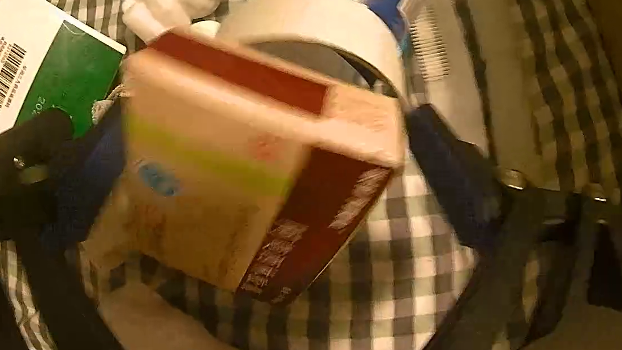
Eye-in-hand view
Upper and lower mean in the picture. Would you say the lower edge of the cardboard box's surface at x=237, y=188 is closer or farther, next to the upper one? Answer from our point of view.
Farther.

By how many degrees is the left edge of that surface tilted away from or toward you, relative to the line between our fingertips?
14° away.

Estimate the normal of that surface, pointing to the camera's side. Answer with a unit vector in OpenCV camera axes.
x=-0.14, y=0.66, z=-0.74

